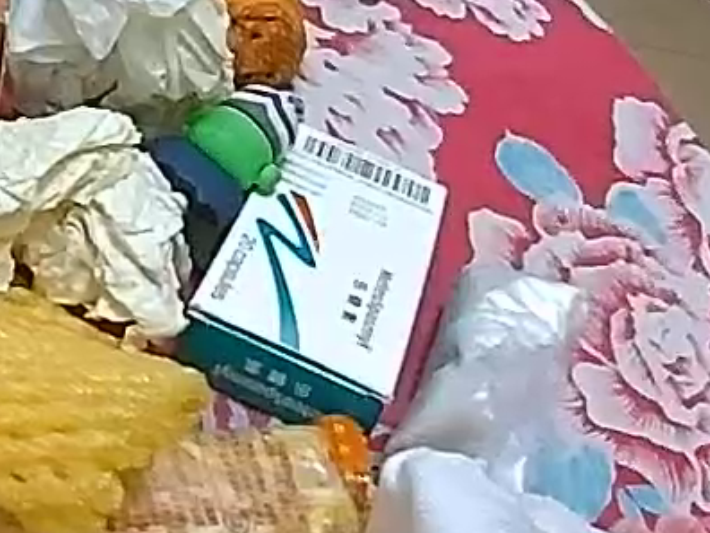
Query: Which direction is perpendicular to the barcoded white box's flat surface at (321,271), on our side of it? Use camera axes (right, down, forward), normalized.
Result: (0.36, -0.72, -0.59)
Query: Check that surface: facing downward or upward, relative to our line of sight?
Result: Up
